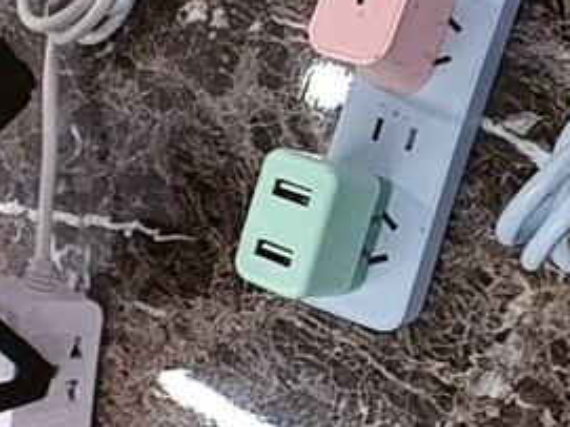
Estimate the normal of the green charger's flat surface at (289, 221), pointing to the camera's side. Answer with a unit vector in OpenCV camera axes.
[-0.47, -0.04, -0.88]
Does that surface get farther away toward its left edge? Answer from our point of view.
Yes
